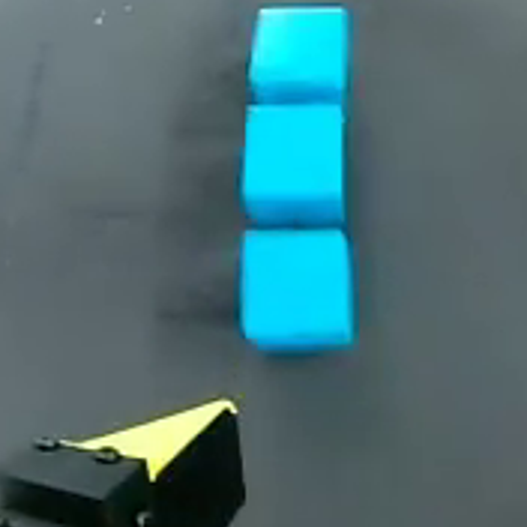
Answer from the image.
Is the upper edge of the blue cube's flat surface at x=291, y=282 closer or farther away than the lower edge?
Farther away.
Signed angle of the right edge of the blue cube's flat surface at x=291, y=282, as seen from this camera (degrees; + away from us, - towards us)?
-6
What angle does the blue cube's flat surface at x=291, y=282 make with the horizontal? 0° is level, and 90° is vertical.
2°.
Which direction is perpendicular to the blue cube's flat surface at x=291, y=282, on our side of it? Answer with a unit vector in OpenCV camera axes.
[-0.14, -0.27, -0.95]
